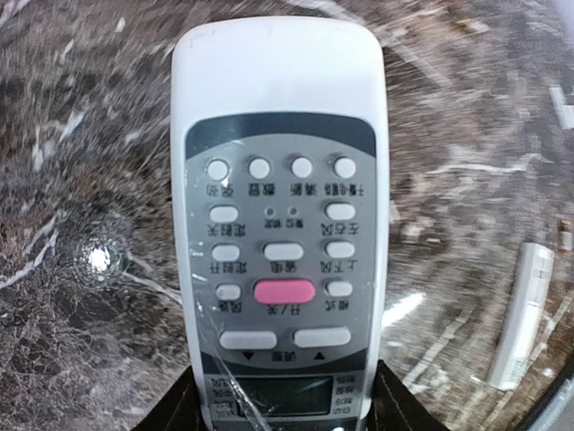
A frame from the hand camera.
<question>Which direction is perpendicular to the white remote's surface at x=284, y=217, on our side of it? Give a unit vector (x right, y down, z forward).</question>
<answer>x=0.01, y=0.12, z=-0.99</answer>
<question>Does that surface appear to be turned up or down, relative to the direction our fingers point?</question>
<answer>Up</answer>
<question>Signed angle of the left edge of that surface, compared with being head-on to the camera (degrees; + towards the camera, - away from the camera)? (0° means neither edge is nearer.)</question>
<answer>0</answer>
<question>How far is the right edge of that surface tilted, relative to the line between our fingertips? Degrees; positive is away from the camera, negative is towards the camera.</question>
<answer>0</answer>
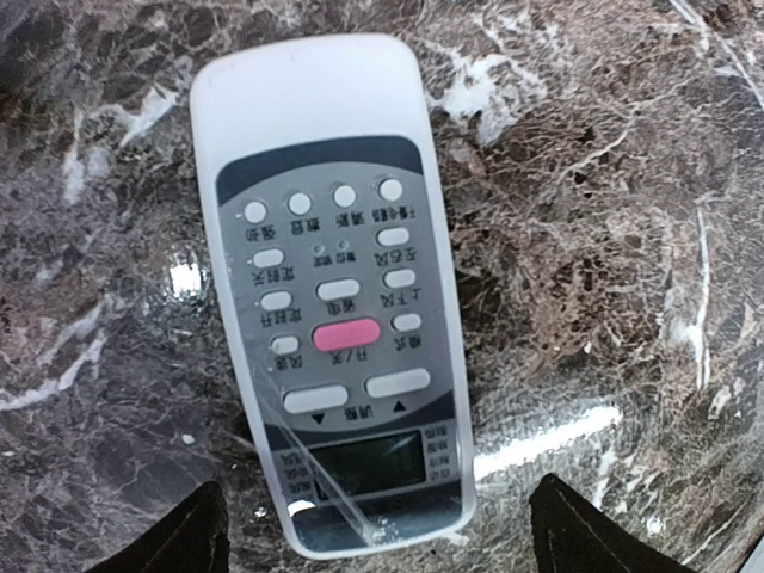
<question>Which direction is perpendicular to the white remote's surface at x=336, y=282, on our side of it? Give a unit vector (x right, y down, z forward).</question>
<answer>x=0.14, y=0.11, z=-0.98</answer>
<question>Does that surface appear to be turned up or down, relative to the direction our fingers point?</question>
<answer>Up</answer>
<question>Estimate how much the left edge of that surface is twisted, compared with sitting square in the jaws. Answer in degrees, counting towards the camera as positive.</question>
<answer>7</answer>
